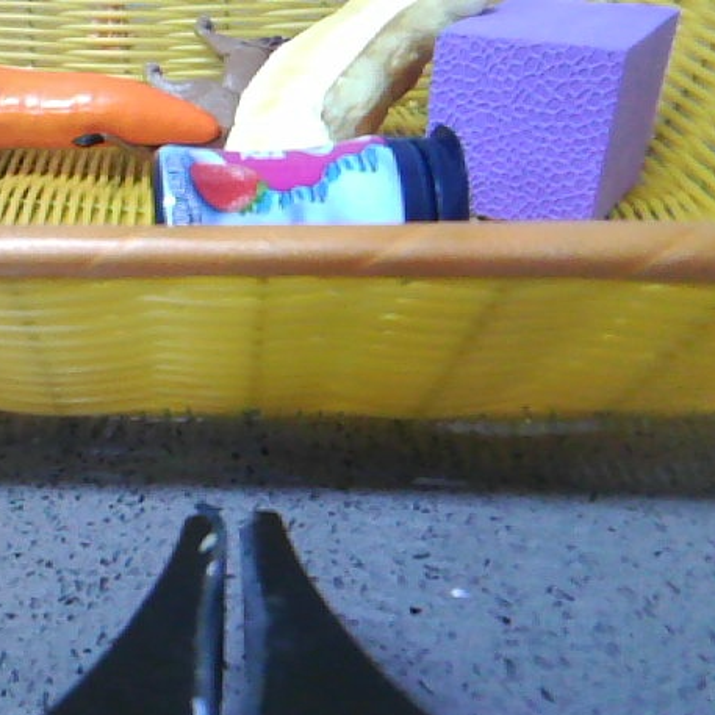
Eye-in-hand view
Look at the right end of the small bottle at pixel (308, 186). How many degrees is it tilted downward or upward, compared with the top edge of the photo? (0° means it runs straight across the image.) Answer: 2° up
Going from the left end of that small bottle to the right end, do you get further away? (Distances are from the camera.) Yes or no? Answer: yes
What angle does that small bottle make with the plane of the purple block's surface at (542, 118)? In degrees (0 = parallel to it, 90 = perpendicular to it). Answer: 40°
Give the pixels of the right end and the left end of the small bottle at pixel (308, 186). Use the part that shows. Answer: (470, 180) and (154, 191)
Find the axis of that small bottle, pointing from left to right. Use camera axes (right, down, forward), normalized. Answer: [0.97, -0.04, 0.22]
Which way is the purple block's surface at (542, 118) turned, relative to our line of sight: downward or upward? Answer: down
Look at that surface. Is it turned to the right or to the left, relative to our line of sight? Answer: left
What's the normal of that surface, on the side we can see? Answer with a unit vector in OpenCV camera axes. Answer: [-0.47, 0.47, -0.75]
